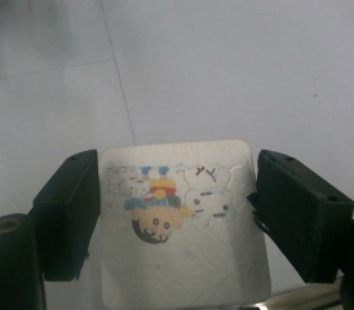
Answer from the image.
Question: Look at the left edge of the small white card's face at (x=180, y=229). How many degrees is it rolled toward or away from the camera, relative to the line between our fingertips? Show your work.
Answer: Normal (right, down, forward): x=0.07, y=-0.25, z=-0.97
Line between the fingertips: x=1.00, y=0.01, z=0.09
Result: 1 degree away.

